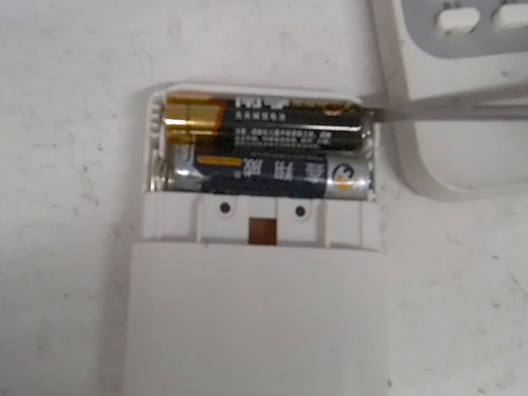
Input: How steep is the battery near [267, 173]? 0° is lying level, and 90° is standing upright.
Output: 1°
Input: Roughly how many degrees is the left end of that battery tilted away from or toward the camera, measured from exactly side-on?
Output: Toward the camera by 6°
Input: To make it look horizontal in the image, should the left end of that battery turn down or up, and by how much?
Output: Turn it down by 3°
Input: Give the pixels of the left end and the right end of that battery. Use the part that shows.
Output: [164, 168] and [372, 179]
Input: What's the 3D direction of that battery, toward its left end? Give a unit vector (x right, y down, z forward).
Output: x=-0.99, y=-0.05, z=-0.10
